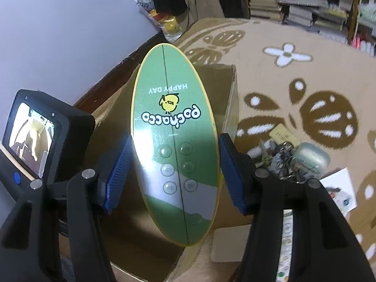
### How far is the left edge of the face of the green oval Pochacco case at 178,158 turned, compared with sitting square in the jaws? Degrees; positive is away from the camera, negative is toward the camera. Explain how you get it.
Normal (right, down, forward): (-0.02, -0.08, -1.00)
Line between the fingertips: (1.00, -0.01, 0.07)
Result: 5

